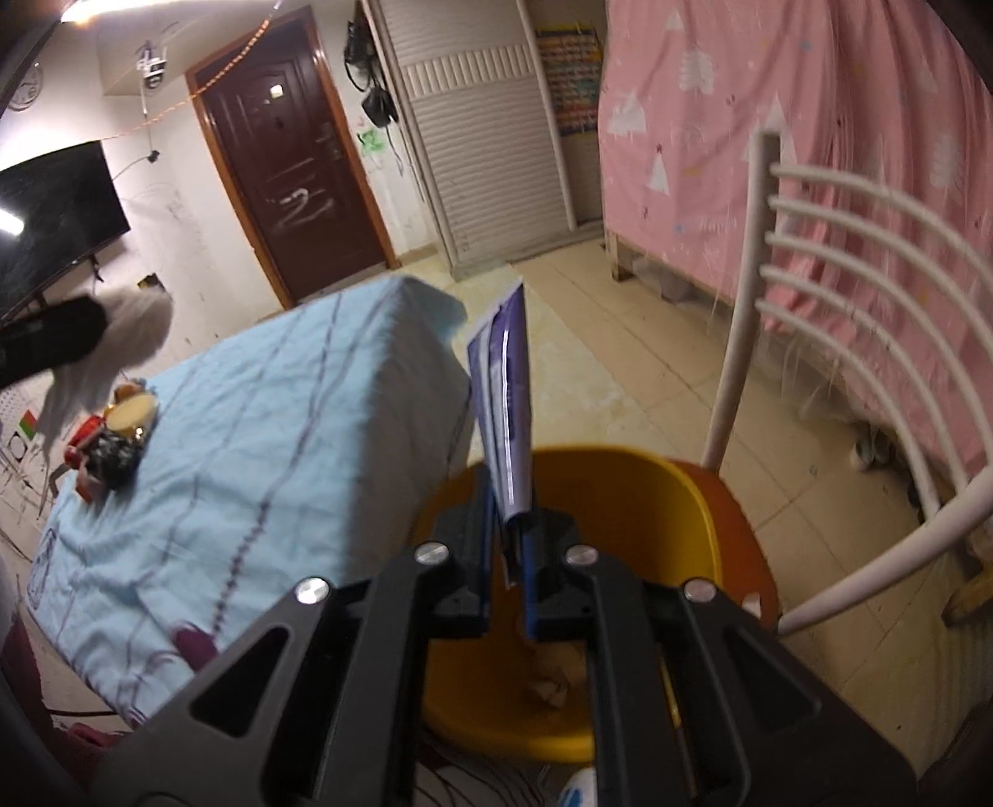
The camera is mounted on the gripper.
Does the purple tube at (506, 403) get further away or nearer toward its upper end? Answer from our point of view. Further away
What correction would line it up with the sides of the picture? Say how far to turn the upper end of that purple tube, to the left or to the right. Turn it 2 degrees right
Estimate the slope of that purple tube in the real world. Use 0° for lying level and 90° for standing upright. 10 degrees
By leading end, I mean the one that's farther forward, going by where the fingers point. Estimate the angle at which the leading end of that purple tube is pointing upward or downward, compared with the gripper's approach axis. 38 degrees up
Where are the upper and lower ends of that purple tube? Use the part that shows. (501, 283) and (511, 522)
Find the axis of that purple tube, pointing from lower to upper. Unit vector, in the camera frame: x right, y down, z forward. (-0.02, -0.81, 0.58)
